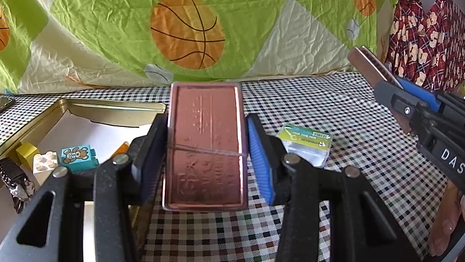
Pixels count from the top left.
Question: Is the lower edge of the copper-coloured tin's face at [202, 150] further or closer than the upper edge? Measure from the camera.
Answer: Closer.

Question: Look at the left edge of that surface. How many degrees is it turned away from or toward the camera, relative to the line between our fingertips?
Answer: Away from the camera by 1°.

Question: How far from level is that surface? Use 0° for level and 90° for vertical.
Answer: 35°.

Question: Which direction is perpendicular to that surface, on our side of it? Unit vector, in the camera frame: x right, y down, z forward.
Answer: [0.10, -0.34, -0.94]

